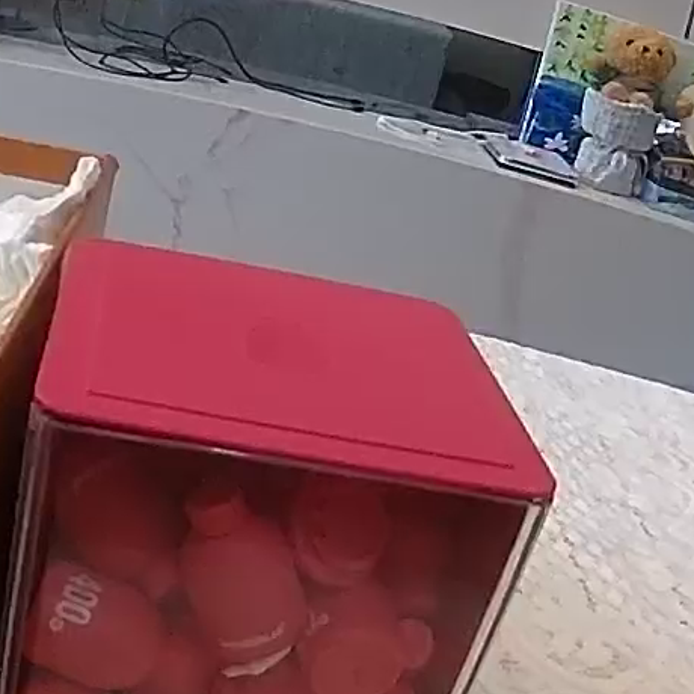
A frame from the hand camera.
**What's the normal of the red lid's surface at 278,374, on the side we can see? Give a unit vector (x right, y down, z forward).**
(0.25, -0.90, -0.36)

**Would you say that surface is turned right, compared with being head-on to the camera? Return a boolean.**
true

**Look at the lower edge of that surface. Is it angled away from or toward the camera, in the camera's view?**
toward

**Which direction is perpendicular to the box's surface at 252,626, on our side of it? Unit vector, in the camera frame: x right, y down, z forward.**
(0.13, 0.33, -0.94)

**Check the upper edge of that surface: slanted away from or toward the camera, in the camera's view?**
toward

